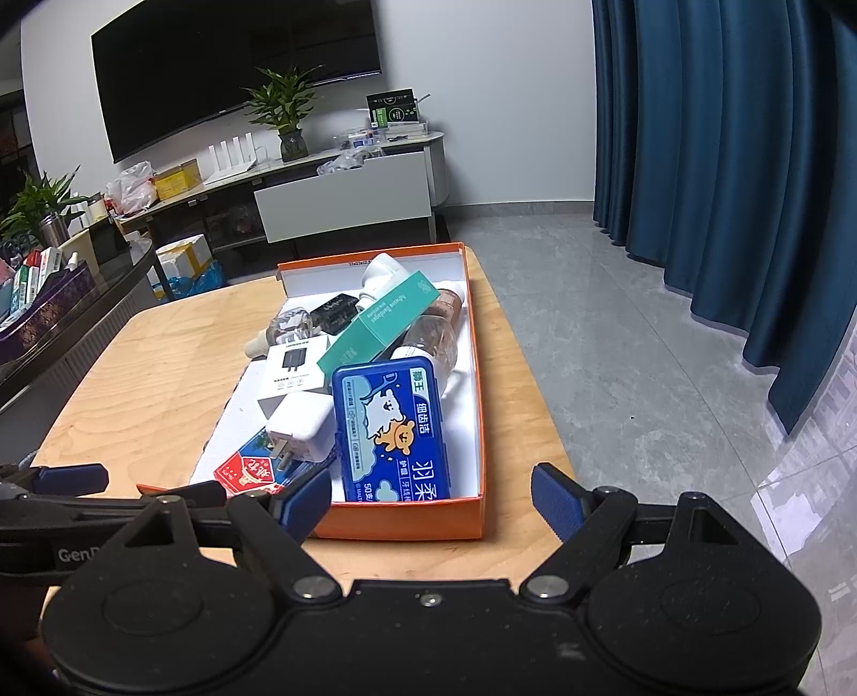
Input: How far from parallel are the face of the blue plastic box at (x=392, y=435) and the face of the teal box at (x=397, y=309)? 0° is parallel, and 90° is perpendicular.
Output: 44 degrees.
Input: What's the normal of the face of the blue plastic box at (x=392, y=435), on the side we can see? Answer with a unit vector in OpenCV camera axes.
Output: (0.00, -0.24, -0.97)
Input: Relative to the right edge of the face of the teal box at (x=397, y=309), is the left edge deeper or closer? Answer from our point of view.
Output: Closer.
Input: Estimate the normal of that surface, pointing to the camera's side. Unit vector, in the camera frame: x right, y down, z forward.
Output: (0.63, -0.46, -0.62)
